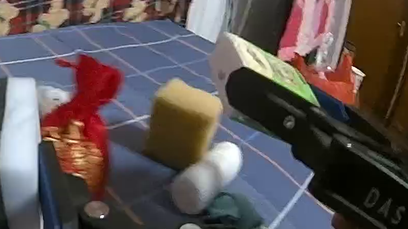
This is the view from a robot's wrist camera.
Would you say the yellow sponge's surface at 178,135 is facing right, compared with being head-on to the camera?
No
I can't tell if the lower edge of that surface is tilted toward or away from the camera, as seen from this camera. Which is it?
Away
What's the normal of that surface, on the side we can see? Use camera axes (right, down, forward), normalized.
x=-0.20, y=0.45, z=-0.87
